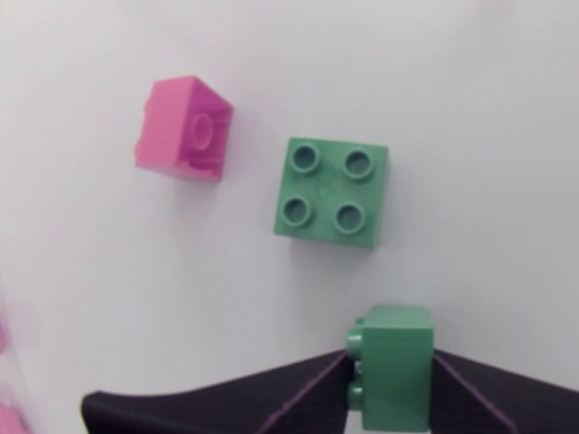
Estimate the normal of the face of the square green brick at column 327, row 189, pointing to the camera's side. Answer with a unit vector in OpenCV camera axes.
(-0.30, -0.05, -0.95)

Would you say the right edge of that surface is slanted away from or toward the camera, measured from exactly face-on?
toward

